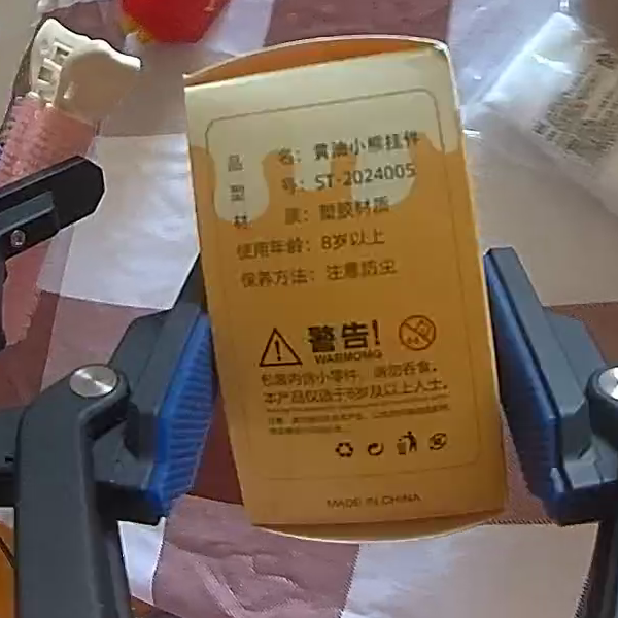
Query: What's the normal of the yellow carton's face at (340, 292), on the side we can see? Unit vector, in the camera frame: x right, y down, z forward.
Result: [-0.17, 0.23, -0.96]
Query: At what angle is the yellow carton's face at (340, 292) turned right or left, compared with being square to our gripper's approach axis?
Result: left by 6 deg
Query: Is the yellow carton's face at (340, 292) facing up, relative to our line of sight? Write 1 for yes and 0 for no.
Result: 0
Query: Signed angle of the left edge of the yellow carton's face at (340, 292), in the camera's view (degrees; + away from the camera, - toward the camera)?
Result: 7
